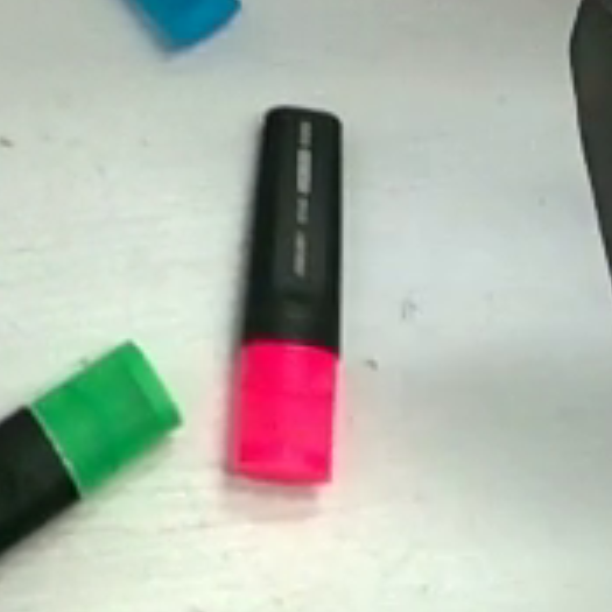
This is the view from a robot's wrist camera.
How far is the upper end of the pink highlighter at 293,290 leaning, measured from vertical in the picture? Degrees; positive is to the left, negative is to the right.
-4

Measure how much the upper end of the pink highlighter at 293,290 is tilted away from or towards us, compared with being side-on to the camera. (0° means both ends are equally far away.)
away by 22°

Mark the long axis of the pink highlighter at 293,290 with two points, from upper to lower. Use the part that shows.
305,108 and 279,485

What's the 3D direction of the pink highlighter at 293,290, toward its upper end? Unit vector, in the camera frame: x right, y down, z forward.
[0.07, -0.93, 0.35]

